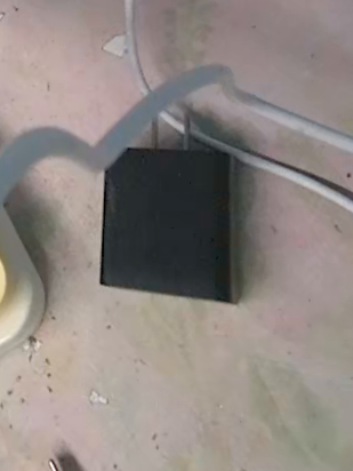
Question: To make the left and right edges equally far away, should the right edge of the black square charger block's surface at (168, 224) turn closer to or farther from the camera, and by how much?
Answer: Turn it farther from the camera by 10 deg

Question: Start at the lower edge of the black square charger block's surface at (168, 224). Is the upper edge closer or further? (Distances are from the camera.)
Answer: Further

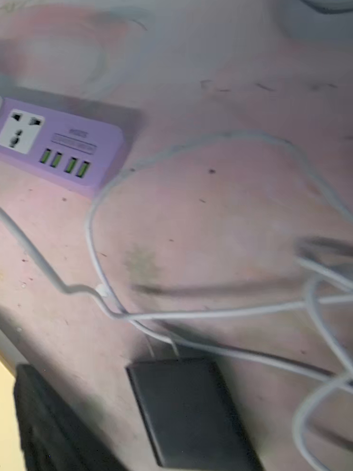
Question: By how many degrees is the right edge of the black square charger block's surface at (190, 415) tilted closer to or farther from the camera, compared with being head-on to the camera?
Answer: Closer by 1 deg

